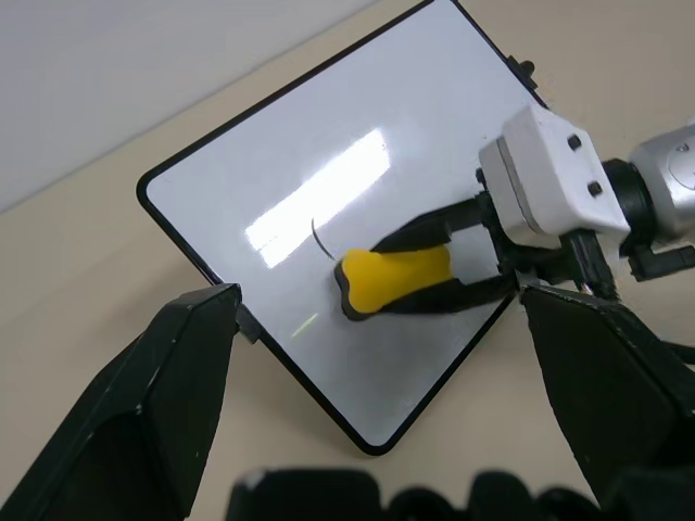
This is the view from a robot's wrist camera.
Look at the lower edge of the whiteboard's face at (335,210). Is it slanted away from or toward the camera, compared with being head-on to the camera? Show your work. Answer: Normal (right, down, forward): [0.30, -0.23, -0.93]
Result: toward
